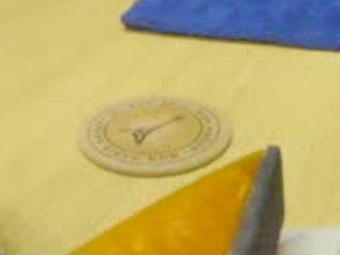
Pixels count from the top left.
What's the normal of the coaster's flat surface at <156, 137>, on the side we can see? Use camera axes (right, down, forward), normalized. [-0.09, -0.83, -0.55]
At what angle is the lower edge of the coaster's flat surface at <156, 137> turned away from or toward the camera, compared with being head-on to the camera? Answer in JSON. {"direction": "toward", "degrees": 55}
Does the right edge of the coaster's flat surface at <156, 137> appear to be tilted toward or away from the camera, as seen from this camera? toward
